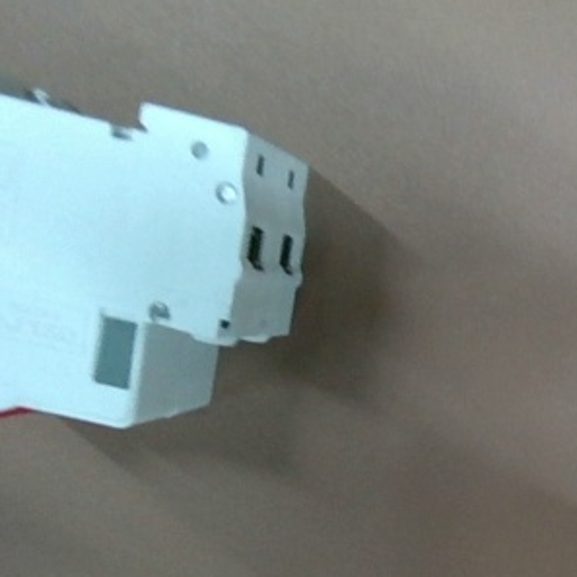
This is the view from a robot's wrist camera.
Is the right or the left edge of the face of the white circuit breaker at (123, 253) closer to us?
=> the right edge
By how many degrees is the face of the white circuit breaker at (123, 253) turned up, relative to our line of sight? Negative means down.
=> 2
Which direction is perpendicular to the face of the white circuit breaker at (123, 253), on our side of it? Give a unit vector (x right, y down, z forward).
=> (-0.33, -0.01, -0.94)
